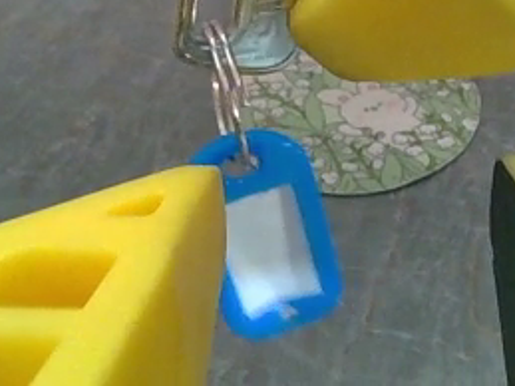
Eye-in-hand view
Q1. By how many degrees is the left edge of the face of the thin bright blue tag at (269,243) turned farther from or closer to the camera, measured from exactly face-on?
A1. farther by 6 deg

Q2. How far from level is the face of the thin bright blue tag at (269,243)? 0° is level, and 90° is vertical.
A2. 63 deg

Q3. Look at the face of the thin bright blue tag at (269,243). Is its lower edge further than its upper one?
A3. yep

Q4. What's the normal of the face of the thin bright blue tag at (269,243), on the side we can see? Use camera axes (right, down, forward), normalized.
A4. [-0.11, 0.32, -0.94]

